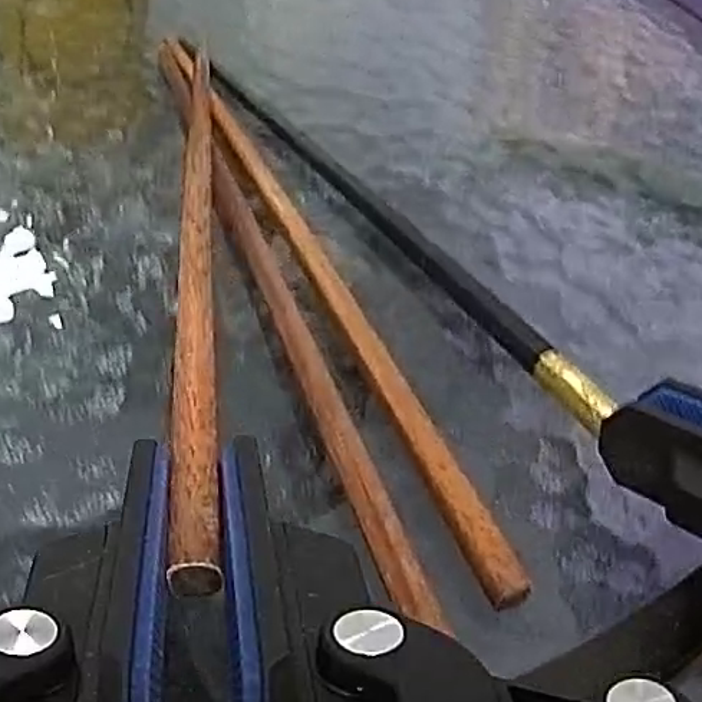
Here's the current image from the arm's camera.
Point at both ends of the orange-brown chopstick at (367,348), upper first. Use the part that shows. (208,95) and (519,602)
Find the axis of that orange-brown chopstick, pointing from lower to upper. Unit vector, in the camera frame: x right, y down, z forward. x=-0.38, y=-0.64, z=0.67
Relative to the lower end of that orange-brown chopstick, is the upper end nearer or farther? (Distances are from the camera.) farther
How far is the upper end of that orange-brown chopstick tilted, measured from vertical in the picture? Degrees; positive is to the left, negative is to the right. 32
